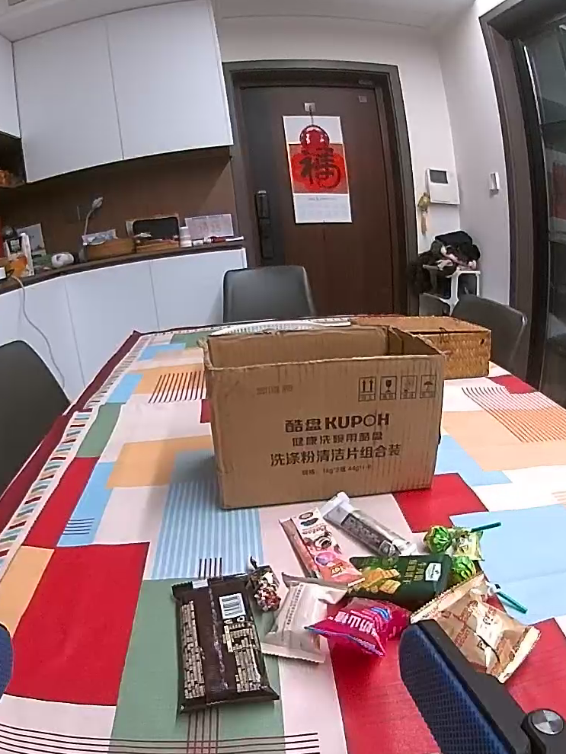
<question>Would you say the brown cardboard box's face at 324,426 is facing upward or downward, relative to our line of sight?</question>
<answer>Down</answer>
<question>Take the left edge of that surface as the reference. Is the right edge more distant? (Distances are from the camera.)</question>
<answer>Yes</answer>
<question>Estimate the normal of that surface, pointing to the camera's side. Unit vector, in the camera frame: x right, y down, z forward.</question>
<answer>[0.15, 0.32, -0.94]</answer>
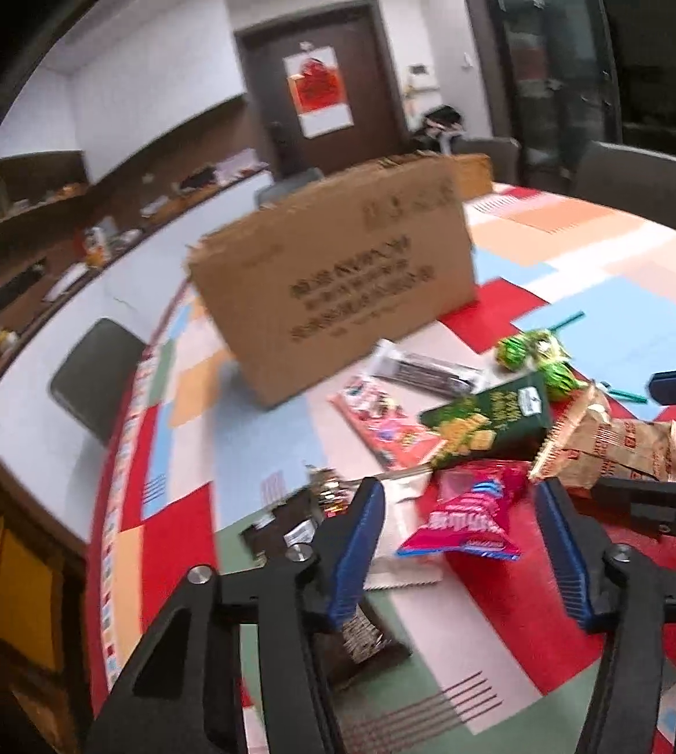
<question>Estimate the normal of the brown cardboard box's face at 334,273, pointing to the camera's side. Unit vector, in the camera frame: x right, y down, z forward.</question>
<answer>[0.28, 0.51, -0.81]</answer>
